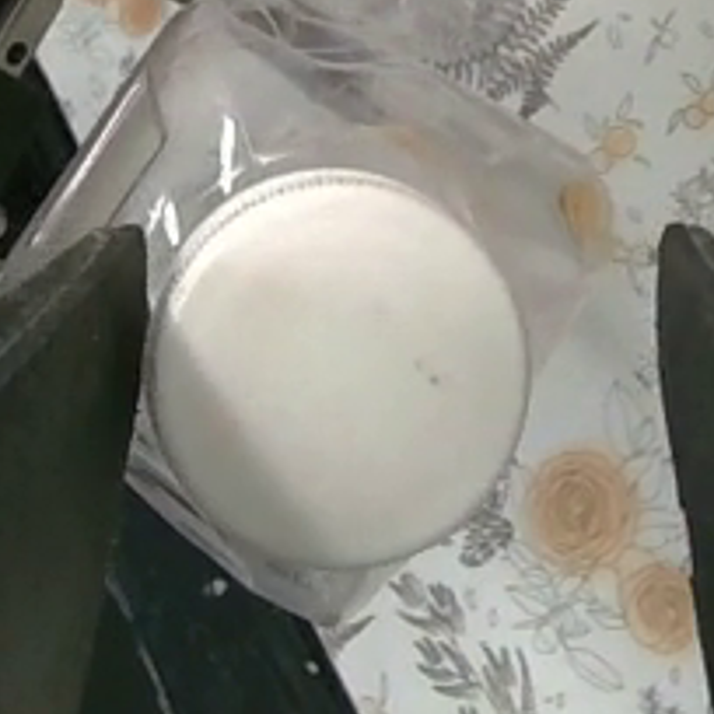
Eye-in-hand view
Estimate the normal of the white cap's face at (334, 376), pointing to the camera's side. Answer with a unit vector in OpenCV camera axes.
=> (0.05, 0.13, -0.99)
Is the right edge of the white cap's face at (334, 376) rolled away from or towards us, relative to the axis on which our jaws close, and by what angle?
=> Away from us by 5 degrees.
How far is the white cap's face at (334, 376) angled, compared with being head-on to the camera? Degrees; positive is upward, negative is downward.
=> -8
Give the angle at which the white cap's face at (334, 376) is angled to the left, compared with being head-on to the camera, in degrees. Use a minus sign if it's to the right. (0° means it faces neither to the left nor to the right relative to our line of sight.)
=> -2
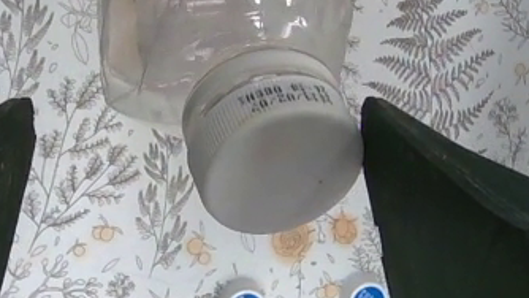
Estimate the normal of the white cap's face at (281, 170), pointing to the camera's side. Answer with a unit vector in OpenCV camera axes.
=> (0.26, 0.63, -0.73)
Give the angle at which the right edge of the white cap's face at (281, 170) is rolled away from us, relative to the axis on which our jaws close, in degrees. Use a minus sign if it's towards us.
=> 11
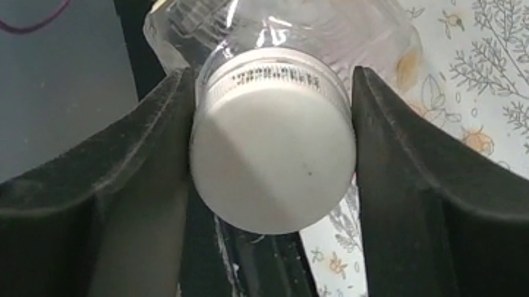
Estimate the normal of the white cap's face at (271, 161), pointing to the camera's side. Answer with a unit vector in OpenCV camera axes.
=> (0.02, 0.50, -0.86)
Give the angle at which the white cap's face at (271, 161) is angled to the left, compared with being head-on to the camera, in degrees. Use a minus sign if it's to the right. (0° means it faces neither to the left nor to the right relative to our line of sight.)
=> -2
